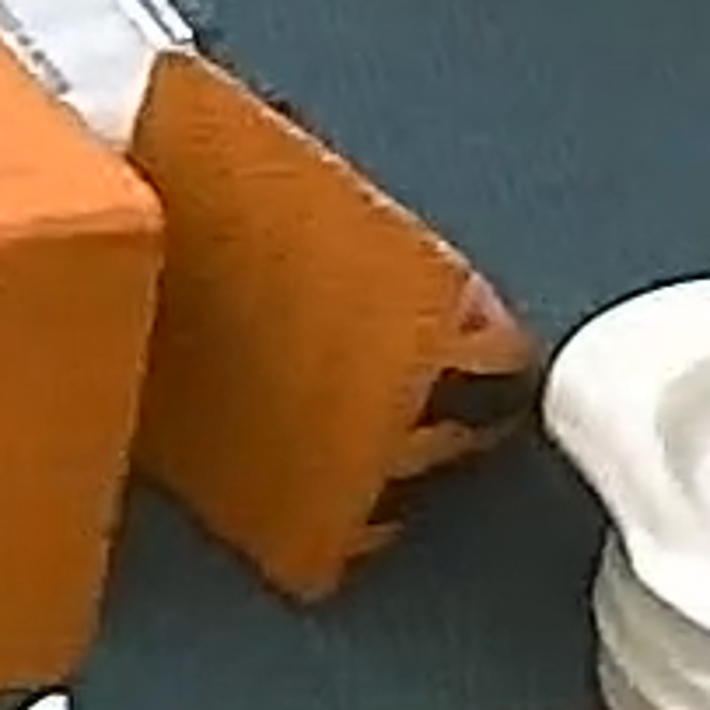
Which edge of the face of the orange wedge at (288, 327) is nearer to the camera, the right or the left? the right edge
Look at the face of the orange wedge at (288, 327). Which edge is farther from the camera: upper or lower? the lower edge
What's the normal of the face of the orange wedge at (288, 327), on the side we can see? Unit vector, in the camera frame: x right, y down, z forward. x=-0.49, y=0.45, z=-0.75
